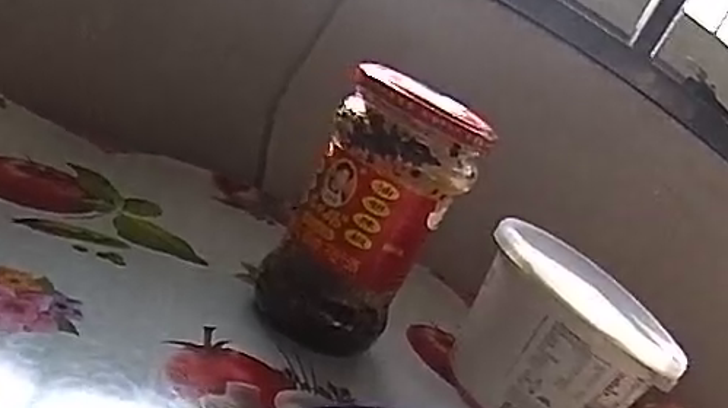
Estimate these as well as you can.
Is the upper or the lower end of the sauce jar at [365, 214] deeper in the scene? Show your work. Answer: Ends: lower [297, 342]; upper [432, 88]
Axis, upper to lower (right, down, forward): x=-0.45, y=0.86, z=0.24
Result: lower
